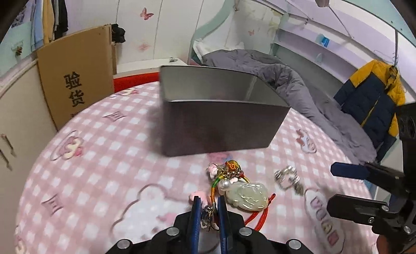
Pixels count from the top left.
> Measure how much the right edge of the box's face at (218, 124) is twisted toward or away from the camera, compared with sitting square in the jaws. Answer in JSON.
{"direction": "away", "degrees": 17}
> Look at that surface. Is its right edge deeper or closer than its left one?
Deeper.
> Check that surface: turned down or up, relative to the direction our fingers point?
Down.
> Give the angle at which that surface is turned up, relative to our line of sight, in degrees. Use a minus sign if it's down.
-42
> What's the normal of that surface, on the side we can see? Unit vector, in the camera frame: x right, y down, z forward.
x=0.28, y=0.64, z=-0.72
